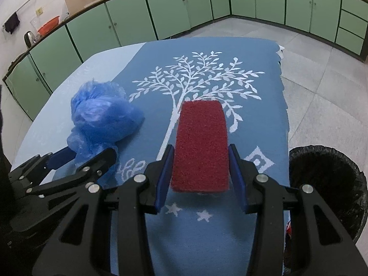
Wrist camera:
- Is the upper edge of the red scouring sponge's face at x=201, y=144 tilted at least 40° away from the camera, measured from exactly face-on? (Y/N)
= N
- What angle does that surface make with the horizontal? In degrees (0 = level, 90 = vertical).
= 6°
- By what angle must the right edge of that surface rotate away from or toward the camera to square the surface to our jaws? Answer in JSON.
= {"turn": "away", "degrees": 5}
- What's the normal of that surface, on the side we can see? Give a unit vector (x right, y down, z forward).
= (-0.18, -0.46, -0.87)
